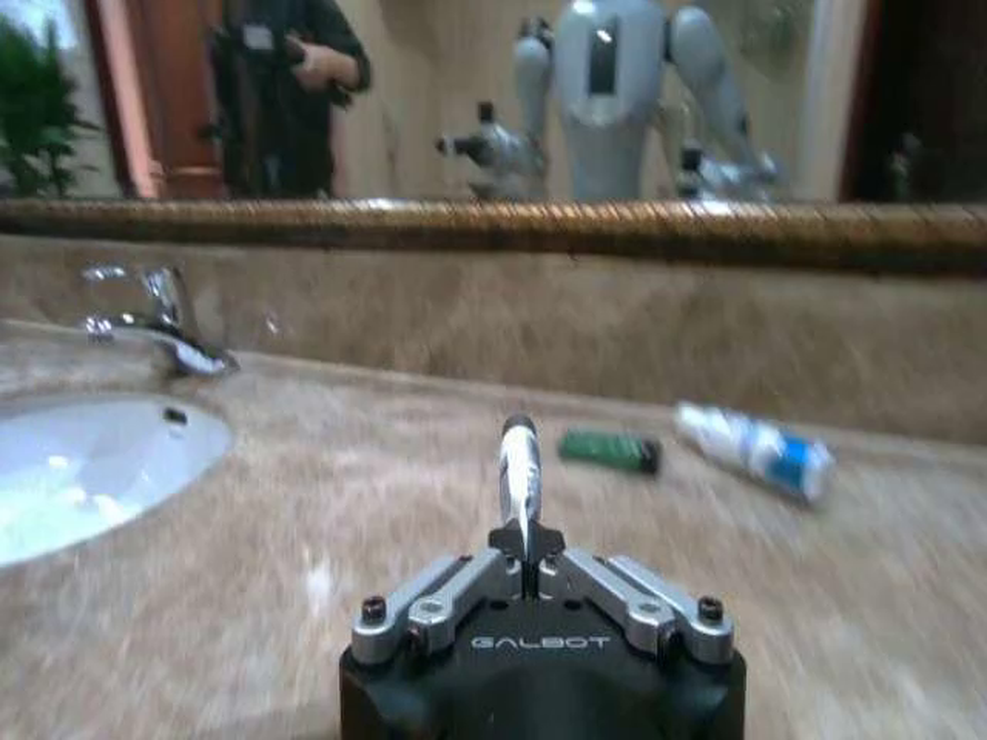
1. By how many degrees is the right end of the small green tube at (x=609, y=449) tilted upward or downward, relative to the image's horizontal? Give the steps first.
Ends: right (x=660, y=458); left (x=559, y=441)
Result: down by 10 degrees
